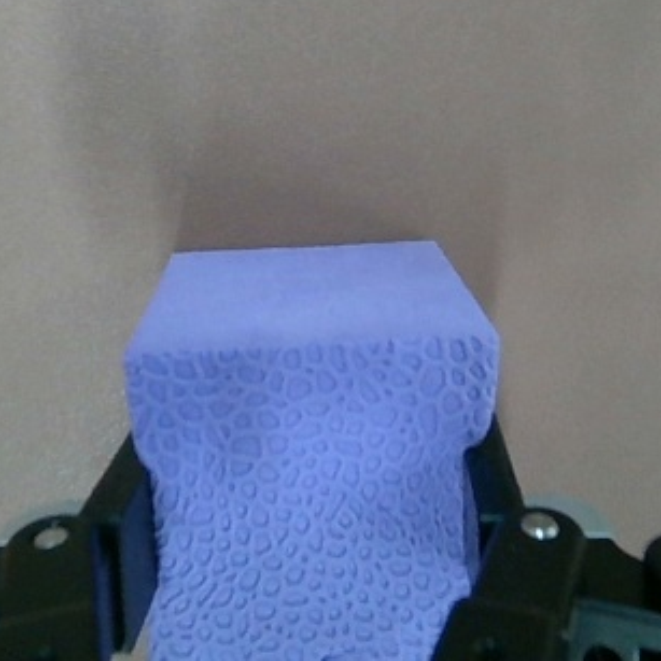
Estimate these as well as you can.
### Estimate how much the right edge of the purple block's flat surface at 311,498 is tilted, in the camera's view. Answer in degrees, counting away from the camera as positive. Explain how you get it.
Normal (right, down, forward): x=0.03, y=0.30, z=-0.95
Result: 1

